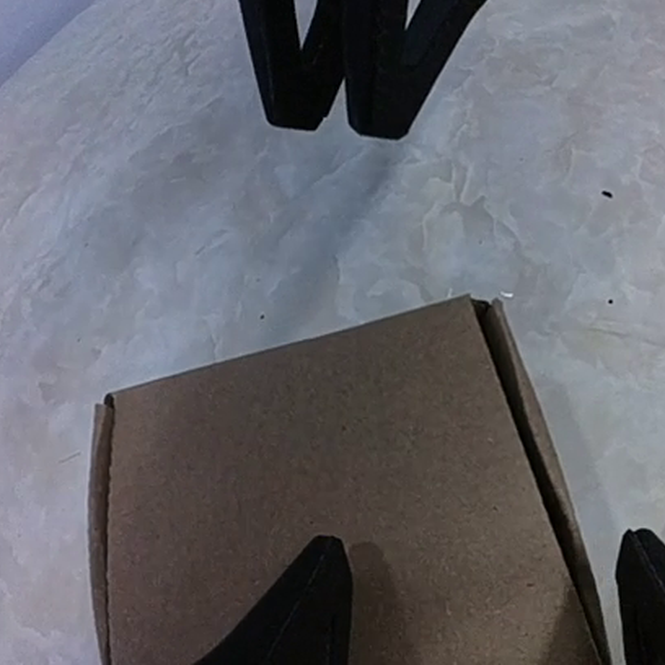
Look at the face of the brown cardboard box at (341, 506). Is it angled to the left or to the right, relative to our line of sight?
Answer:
left
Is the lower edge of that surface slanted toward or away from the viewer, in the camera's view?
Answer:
toward
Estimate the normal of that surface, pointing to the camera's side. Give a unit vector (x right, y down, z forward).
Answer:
[-0.33, -0.53, -0.78]
